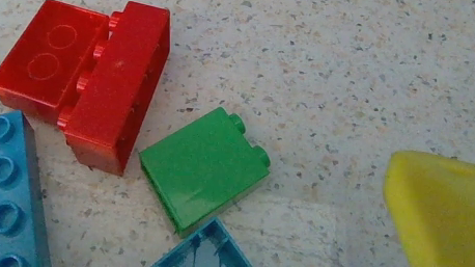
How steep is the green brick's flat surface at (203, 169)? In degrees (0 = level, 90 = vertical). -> 1 deg
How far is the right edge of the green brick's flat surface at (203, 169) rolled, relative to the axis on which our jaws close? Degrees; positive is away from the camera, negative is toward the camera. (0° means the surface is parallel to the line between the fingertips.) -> 2
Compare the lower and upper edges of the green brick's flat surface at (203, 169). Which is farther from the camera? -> The upper edge
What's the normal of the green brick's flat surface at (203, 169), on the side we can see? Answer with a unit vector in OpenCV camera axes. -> (0.14, -0.37, -0.92)
